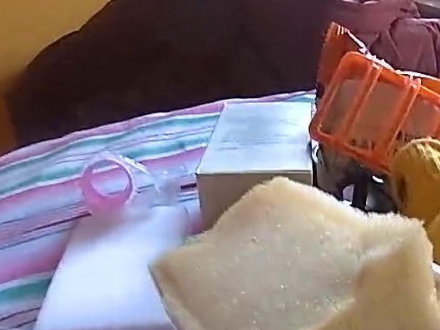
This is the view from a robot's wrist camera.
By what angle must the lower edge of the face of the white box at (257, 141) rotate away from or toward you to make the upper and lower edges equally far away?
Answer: Turn it 67 degrees away from me
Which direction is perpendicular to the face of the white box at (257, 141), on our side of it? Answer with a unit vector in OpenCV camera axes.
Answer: (-0.09, -0.90, -0.43)
